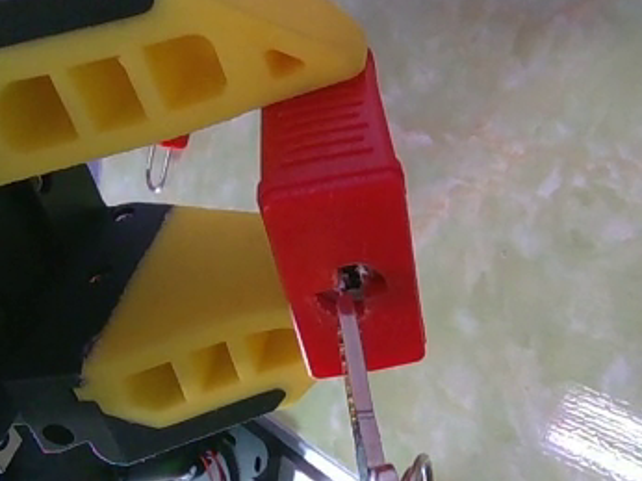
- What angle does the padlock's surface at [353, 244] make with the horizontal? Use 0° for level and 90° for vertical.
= 63 degrees.
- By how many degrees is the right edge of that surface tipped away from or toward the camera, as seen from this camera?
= Away by 5 degrees.
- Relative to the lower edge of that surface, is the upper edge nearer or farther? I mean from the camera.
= Nearer.
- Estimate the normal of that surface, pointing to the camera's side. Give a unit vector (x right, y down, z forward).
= x=0.04, y=0.62, z=-0.78
